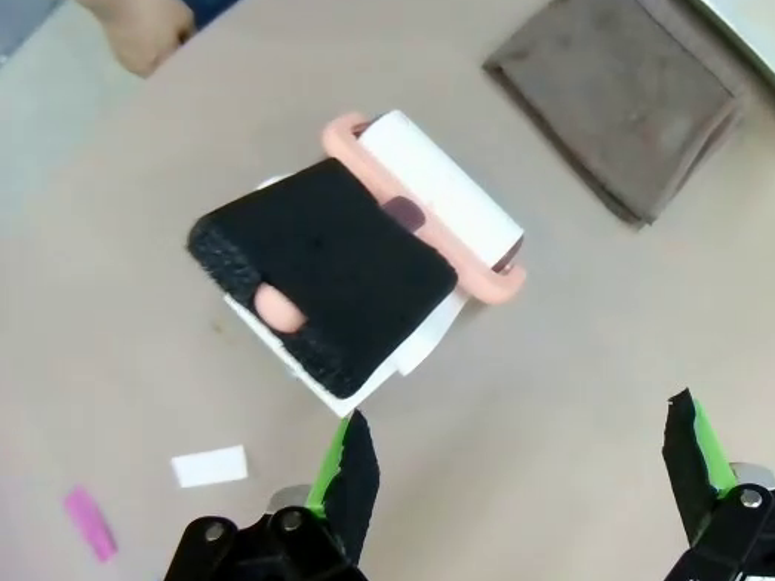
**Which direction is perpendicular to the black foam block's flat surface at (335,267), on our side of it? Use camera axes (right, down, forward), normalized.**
[0.52, -0.58, -0.63]

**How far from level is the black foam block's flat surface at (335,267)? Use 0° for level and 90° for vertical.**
45°.

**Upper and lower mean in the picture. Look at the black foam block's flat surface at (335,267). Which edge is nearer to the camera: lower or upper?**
Lower.

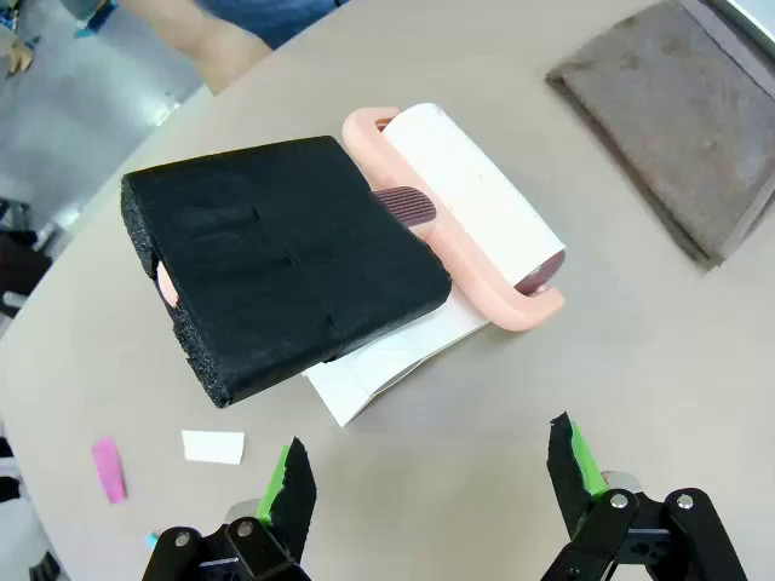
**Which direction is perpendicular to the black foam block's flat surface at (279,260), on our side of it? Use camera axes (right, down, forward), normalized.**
[0.43, -0.53, -0.73]

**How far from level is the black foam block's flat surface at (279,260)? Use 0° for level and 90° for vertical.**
44°.

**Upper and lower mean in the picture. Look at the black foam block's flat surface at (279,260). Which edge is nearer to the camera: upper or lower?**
Lower.

